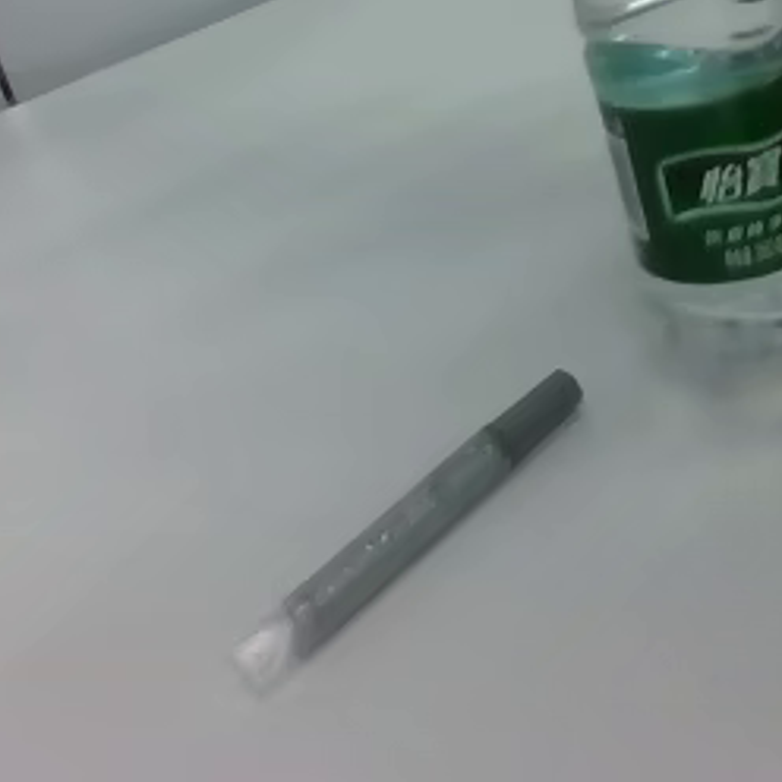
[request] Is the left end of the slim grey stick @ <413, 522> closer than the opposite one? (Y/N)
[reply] Y
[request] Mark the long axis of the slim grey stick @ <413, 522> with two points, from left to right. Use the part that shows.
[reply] <243, 674> and <575, 379>
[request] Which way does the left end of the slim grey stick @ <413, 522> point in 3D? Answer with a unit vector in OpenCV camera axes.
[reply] [-0.71, 0.57, -0.41]
